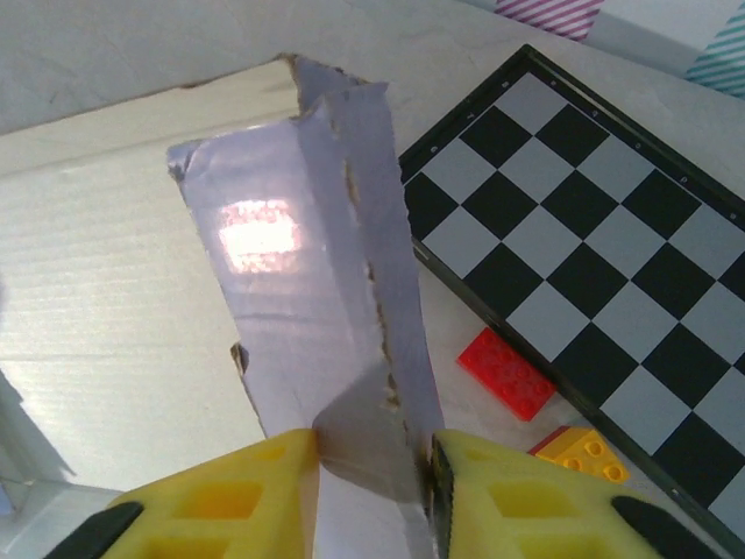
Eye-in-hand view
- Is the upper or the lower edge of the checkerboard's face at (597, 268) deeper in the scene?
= Upper
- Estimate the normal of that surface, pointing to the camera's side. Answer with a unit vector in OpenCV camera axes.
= x=-0.07, y=-0.26, z=-0.96
